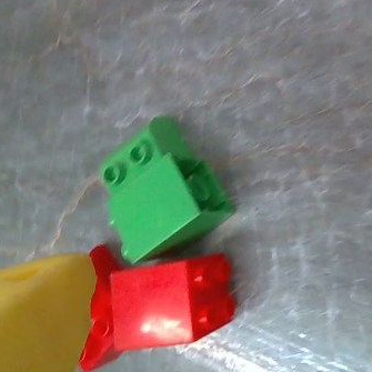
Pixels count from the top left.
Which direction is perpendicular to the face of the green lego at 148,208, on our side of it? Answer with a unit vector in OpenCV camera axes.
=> x=-0.54, y=-0.04, z=-0.84
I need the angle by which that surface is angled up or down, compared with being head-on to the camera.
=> 0 deg.
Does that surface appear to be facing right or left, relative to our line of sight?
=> Left.
